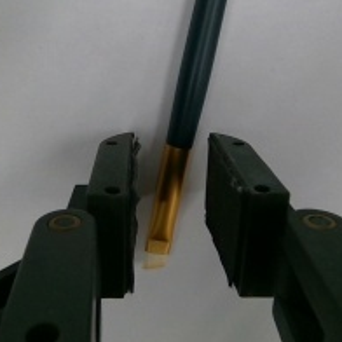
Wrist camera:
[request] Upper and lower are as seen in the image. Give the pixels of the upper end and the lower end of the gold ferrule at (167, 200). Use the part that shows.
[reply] (177, 147) and (156, 254)
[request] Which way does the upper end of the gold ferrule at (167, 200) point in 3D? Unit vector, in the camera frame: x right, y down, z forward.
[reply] x=0.18, y=-0.93, z=-0.32
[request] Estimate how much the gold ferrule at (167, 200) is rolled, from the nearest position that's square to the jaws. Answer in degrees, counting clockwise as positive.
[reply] 9
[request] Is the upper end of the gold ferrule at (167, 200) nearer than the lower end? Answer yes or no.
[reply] Yes
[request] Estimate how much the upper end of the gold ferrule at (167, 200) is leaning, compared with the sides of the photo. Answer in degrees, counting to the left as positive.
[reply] -11
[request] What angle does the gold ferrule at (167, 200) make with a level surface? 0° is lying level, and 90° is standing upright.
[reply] 2°
